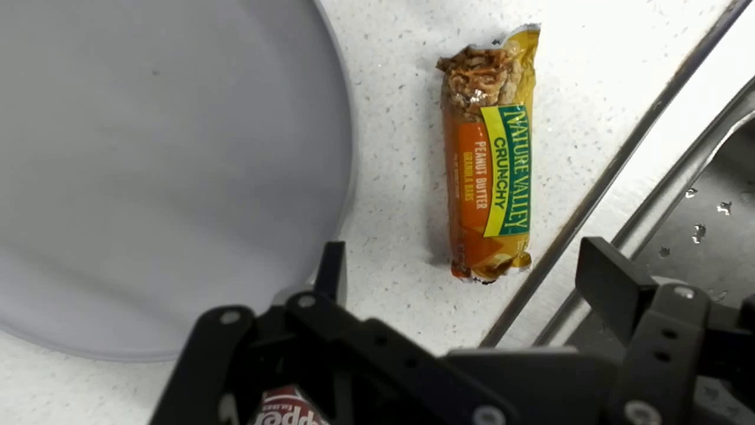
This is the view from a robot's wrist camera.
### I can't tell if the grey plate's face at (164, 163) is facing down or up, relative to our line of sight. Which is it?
Down

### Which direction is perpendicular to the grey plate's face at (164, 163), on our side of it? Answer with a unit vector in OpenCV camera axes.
(-0.02, 0.31, -0.95)

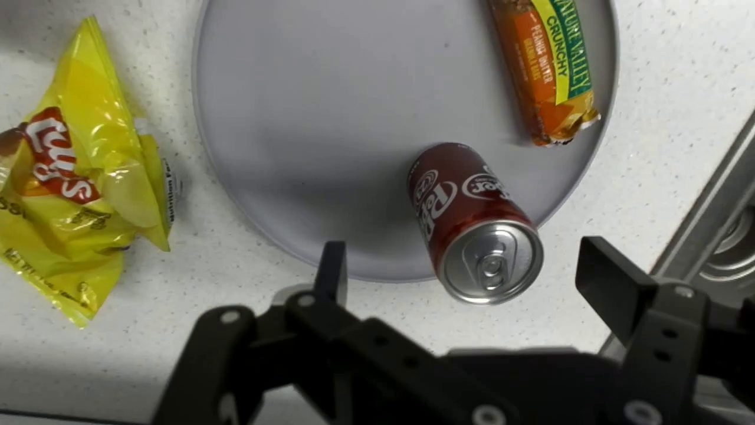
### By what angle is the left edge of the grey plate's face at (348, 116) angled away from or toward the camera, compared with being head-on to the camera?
1° toward the camera

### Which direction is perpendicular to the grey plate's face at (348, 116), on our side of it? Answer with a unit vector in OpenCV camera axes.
(0.08, 0.46, -0.89)

